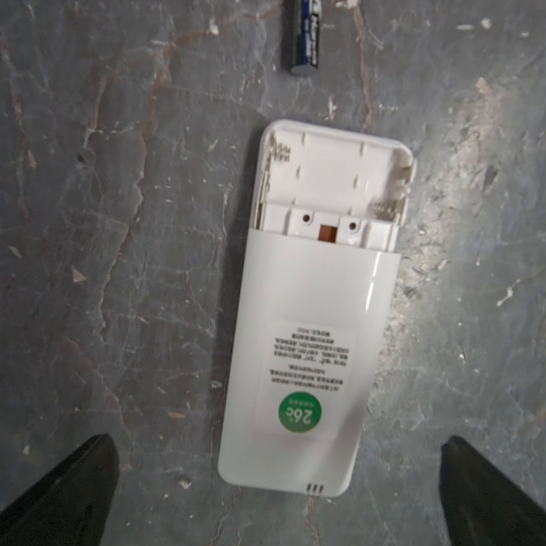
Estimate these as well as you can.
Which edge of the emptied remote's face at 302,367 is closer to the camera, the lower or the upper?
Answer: upper
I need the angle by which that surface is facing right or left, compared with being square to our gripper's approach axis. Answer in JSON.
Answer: {"direction": "none", "degrees": 0}
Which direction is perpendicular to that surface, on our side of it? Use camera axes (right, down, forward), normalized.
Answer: [0.01, 0.20, -0.98]
